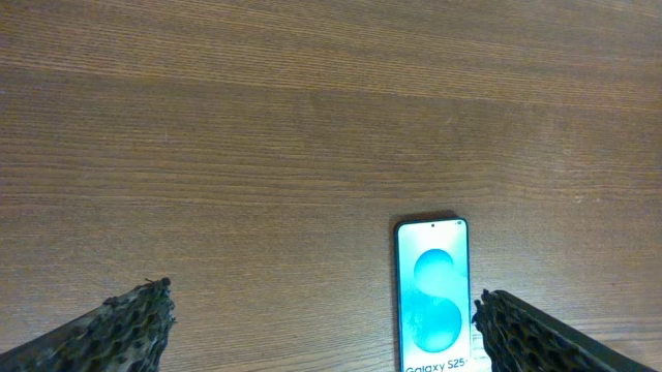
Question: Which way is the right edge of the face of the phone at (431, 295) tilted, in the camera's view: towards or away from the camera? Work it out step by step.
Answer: Normal (right, down, forward): [0.19, 0.03, -0.98]
Result: Away

